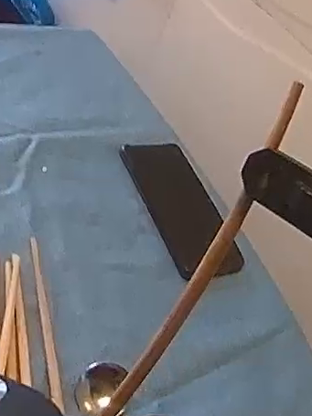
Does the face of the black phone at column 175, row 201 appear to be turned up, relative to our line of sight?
yes
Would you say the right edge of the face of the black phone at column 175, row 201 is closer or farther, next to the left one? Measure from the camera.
farther
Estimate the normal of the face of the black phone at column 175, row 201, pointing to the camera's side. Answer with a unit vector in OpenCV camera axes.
x=0.38, y=-0.65, z=-0.66
